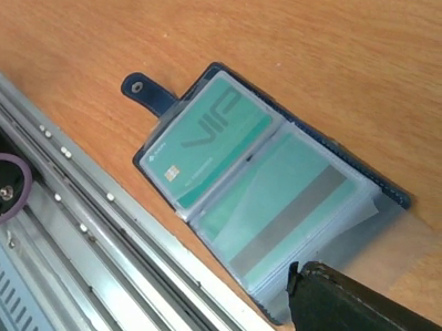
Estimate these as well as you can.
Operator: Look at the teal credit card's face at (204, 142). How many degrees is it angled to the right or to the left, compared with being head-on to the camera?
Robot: 26° left
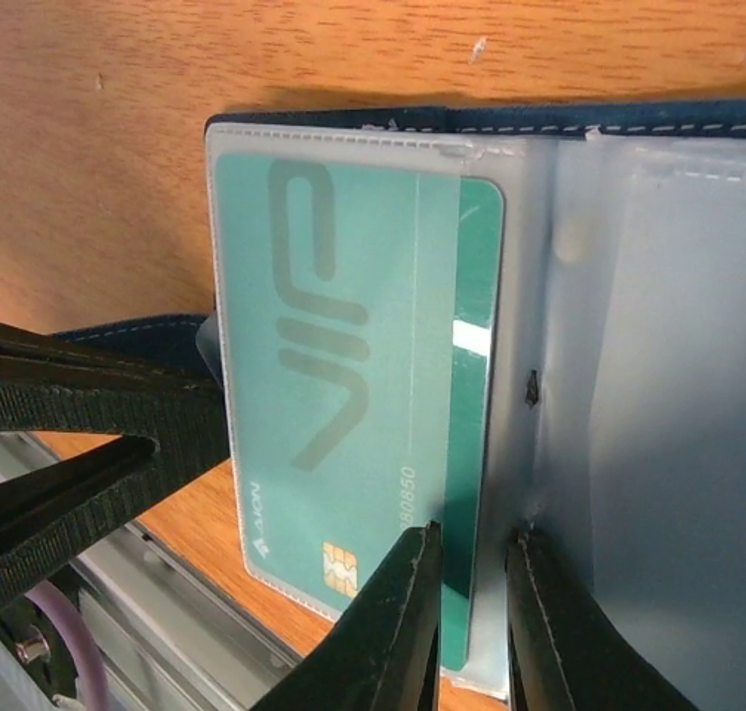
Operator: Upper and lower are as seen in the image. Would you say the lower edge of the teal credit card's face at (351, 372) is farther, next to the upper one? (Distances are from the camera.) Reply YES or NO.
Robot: YES
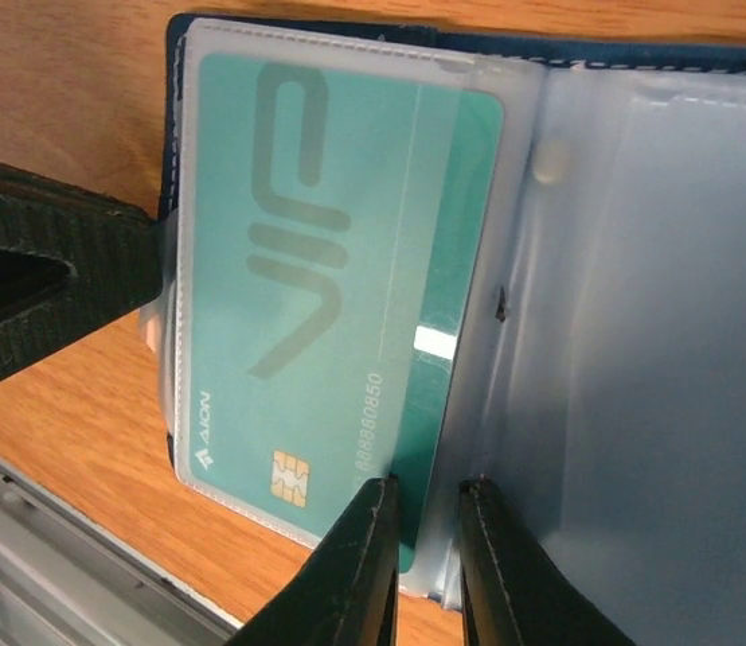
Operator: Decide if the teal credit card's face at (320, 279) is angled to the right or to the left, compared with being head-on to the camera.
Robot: left
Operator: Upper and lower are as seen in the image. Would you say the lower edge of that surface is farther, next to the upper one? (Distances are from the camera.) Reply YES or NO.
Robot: YES
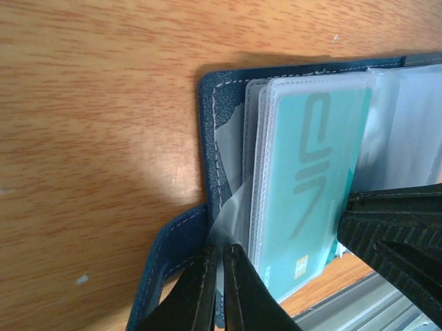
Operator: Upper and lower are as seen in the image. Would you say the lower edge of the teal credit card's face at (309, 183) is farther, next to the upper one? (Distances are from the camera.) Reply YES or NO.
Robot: YES
